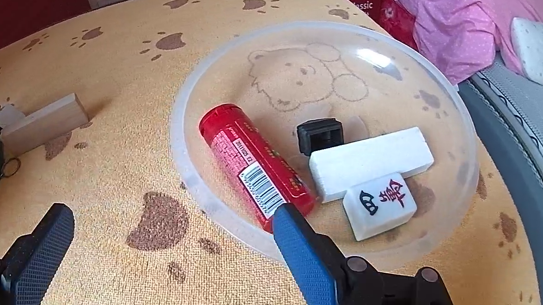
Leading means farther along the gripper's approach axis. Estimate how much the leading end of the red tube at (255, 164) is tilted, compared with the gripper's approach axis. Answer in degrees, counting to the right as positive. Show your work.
Ends: upper (210, 109); lower (299, 220)
Axis, lower to upper (right, down, forward): x=-0.58, y=-0.65, z=0.49
Fingers: x=-0.32, y=-0.33, z=0.89
Result: -24
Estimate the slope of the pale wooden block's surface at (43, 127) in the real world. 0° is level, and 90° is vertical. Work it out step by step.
Normal (right, down, forward): x=0.54, y=0.63, z=-0.56
Up: x=0.00, y=-0.63, z=-0.78
Result: 88 deg.
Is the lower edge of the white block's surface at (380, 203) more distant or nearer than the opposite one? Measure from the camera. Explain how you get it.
Normal (right, down, forward): x=-0.02, y=-0.63, z=-0.77
Result: Nearer.
